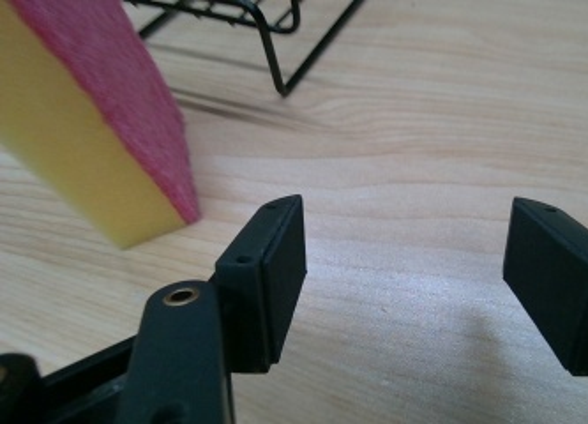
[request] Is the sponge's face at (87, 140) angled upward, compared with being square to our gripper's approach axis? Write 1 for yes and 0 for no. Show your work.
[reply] Normal (right, down, forward): (0.30, 0.74, -0.60)
Fingers: (0.19, -0.31, 0.93)
Result: 0
